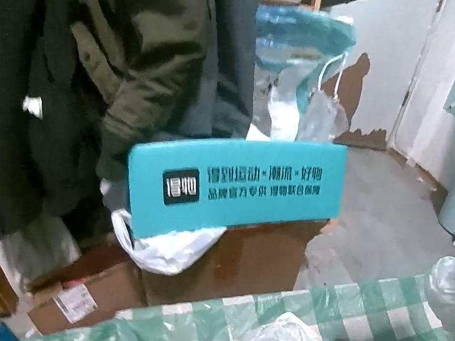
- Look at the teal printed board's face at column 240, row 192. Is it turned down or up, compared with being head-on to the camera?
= Down
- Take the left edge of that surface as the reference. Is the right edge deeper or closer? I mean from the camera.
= Deeper
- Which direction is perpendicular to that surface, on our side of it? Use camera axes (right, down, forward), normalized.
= [0.26, 0.16, -0.95]
